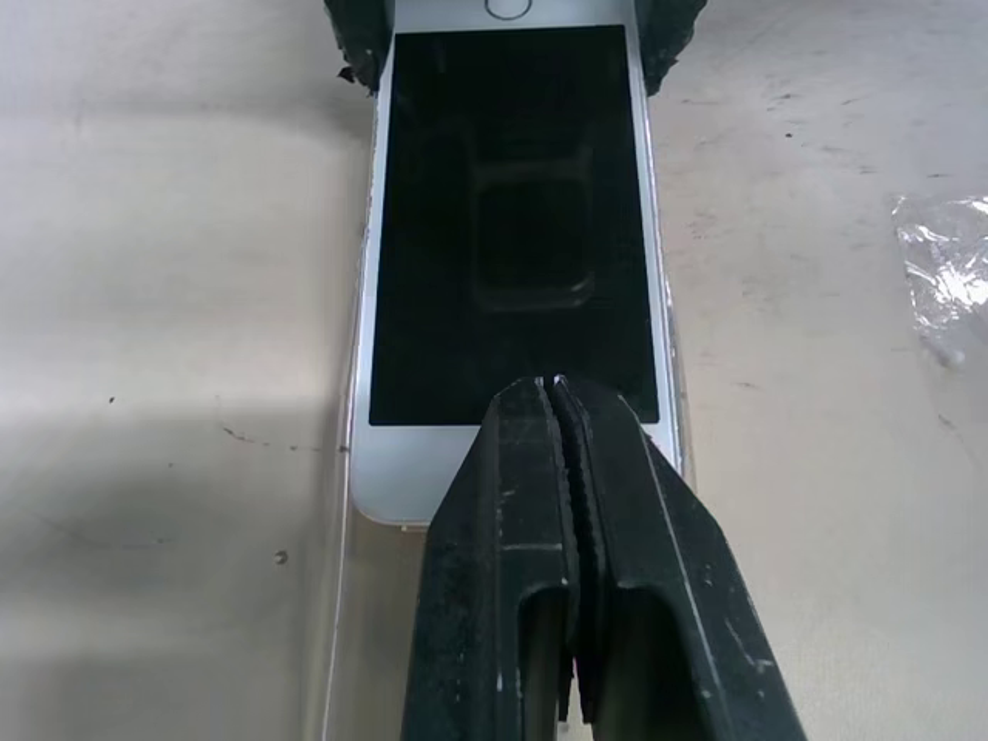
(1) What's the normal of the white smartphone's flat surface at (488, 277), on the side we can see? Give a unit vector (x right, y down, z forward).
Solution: x=-0.03, y=-0.34, z=-0.94
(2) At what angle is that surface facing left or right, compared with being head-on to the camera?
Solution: left by 3 degrees
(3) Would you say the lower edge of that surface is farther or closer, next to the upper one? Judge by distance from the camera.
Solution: closer
